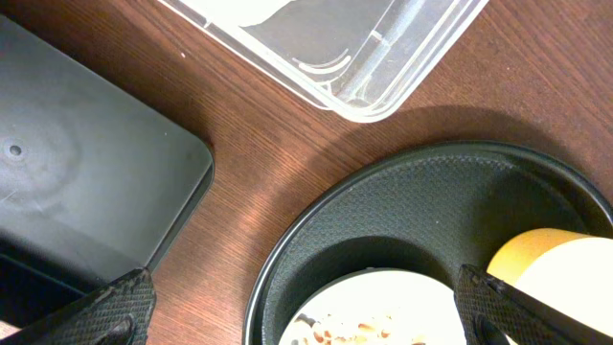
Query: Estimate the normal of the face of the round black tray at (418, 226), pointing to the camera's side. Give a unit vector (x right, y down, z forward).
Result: x=0.09, y=0.22, z=-0.97
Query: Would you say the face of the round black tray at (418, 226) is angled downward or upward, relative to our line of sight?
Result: down
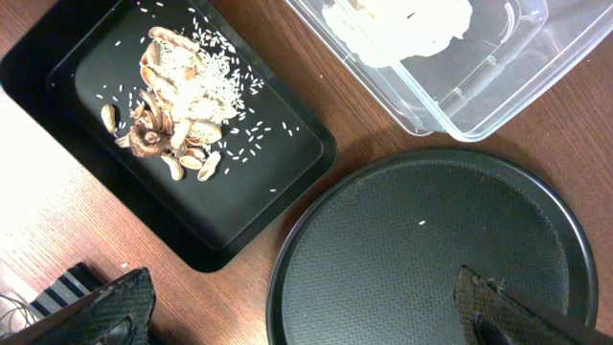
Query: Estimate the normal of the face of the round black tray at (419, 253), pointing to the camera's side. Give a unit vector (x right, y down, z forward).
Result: x=0.03, y=0.12, z=-0.99
